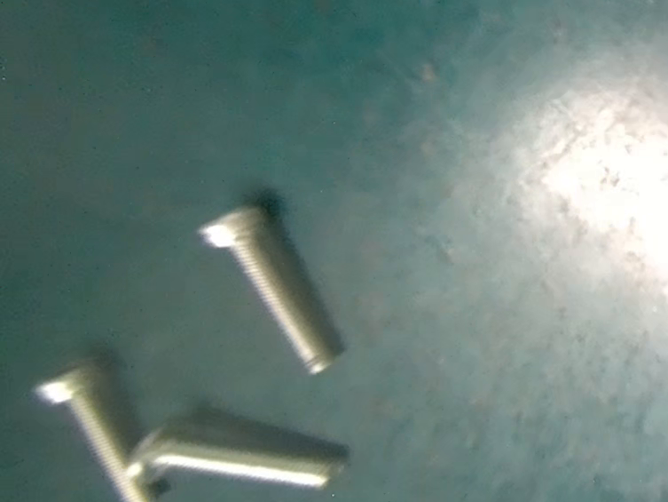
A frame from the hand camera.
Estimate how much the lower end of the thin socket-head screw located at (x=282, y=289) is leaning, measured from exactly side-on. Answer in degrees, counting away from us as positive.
12
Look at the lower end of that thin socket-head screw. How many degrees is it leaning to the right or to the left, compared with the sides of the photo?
32° to the right
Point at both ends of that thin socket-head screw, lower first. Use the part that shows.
(x=329, y=364) and (x=233, y=210)
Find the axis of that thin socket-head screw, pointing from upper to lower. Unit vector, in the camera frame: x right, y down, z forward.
[0.46, 0.86, 0.20]
